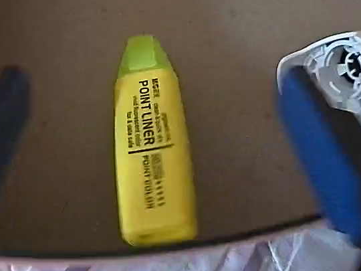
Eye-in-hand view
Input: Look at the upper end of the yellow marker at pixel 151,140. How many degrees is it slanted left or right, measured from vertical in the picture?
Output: left by 5 degrees
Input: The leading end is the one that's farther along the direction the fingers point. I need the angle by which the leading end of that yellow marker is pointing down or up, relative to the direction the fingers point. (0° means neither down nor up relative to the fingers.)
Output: up by 25 degrees
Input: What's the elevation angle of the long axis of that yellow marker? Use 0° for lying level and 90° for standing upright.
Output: 10 degrees
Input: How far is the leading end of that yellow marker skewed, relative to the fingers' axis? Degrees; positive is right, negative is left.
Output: -4
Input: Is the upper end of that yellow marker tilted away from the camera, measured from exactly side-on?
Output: yes
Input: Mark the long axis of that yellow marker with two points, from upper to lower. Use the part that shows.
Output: 142,34 and 160,245
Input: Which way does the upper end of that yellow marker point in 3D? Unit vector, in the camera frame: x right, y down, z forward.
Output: (-0.12, -0.90, 0.43)
